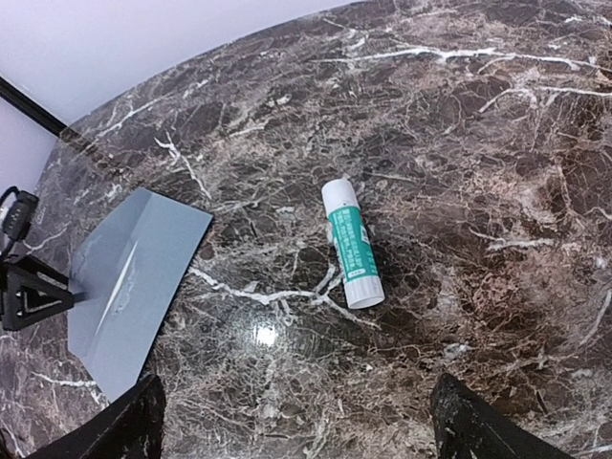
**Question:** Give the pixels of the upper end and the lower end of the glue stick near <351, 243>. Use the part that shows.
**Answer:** <334, 180> and <368, 307>

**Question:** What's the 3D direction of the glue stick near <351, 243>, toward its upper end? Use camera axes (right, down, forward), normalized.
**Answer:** [-0.18, -0.87, 0.46]

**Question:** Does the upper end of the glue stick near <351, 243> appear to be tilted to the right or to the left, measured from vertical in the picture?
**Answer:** To the left

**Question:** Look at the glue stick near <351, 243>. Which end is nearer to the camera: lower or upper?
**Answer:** The lower end

